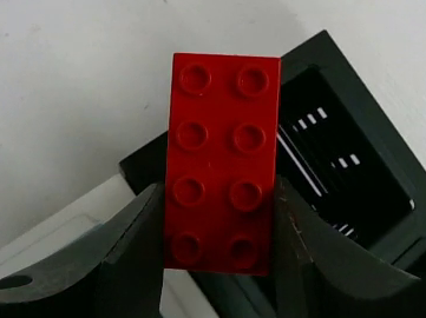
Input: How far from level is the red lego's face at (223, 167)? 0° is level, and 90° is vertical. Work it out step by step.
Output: Normal (right, down, forward): (-0.13, -0.04, -0.99)
Up: (0.19, -0.14, -0.97)
Result: 19°.
